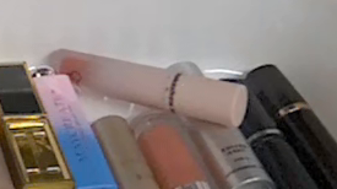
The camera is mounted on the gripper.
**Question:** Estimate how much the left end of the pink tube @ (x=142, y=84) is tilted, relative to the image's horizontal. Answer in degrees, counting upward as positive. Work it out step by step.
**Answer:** Ends: left (x=47, y=60); right (x=245, y=110)
Result: 14

